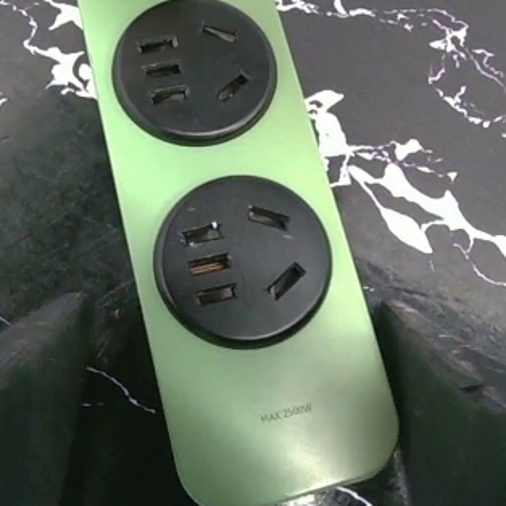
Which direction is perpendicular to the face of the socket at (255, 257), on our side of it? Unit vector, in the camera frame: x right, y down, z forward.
[0.08, -0.24, -0.97]
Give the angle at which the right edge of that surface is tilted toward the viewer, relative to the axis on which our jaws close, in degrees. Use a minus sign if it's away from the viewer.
-3
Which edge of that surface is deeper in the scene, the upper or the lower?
the upper edge
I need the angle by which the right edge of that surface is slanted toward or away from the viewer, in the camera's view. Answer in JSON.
{"direction": "away", "degrees": 5}
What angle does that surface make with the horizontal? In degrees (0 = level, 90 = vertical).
1 degree
